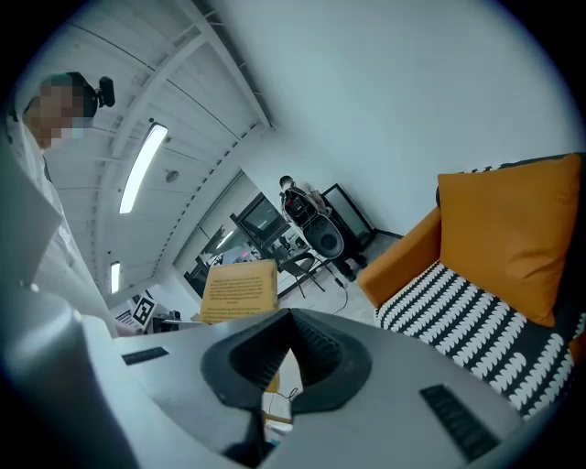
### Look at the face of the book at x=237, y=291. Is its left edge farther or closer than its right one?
Farther.

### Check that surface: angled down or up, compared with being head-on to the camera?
Up.

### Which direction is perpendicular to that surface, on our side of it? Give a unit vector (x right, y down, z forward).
[-0.10, -0.63, -0.77]

